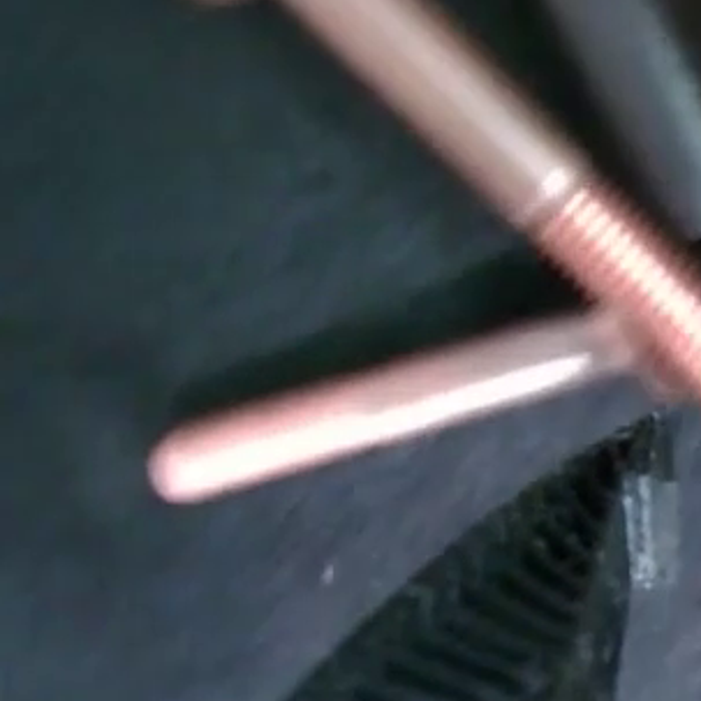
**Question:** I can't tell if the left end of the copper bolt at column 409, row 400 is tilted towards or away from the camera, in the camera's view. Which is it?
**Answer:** away

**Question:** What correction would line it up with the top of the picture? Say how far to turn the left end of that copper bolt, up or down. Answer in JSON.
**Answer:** {"turn": "up", "degrees": 17}

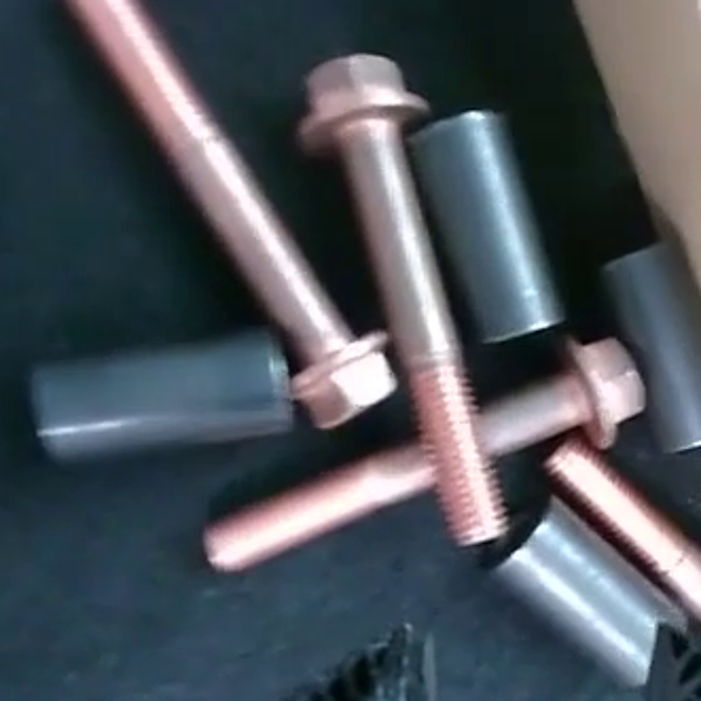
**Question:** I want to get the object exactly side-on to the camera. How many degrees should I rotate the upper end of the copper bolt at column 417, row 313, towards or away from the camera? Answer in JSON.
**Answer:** {"turn": "towards", "degrees": 4}

